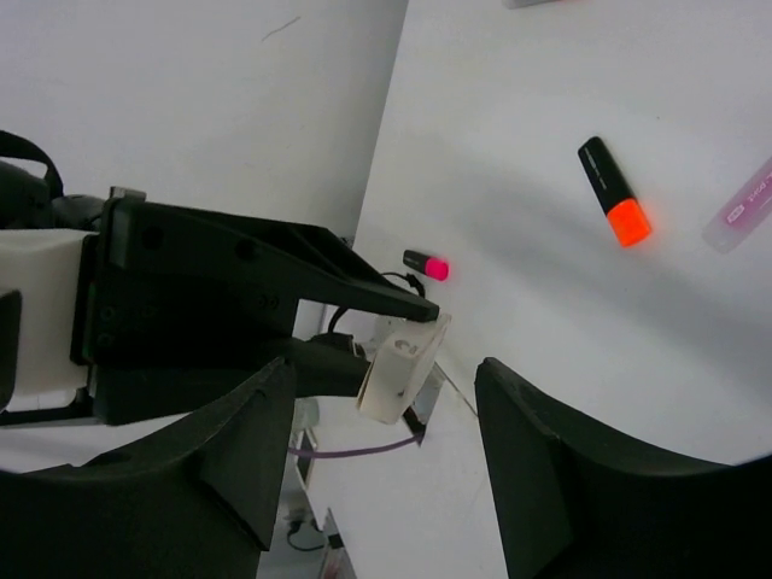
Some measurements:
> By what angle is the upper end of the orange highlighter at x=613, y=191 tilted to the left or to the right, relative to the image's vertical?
28 degrees to the left
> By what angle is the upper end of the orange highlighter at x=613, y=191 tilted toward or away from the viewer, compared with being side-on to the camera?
28 degrees away from the viewer
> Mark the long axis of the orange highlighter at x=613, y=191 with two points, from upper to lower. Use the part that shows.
x=586, y=141 and x=639, y=242
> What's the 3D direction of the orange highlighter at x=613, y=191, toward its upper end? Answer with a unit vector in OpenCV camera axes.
(-0.21, -0.87, 0.44)
